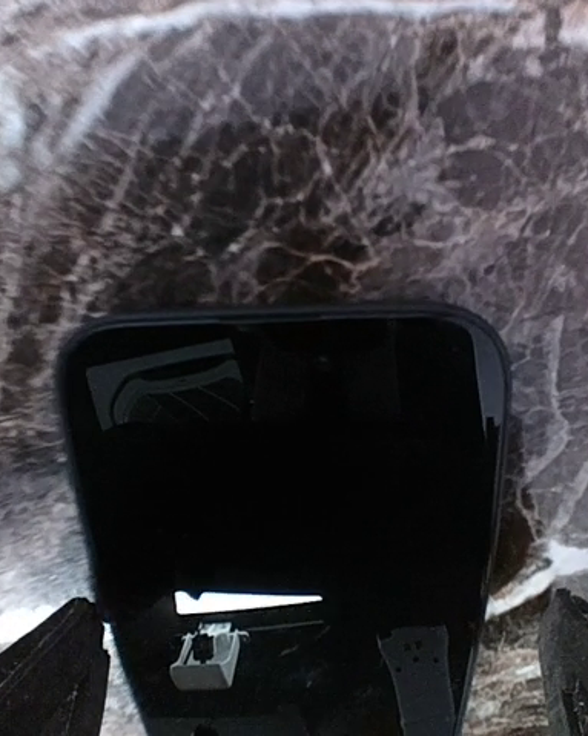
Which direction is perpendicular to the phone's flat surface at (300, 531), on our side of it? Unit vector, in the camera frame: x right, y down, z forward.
(-0.04, 0.21, -0.98)
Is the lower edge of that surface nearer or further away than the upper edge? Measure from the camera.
Further away.
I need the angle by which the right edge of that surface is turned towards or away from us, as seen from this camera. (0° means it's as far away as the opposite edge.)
Towards us by 2 degrees.
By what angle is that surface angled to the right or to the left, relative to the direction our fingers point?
To the right by 1 degree.
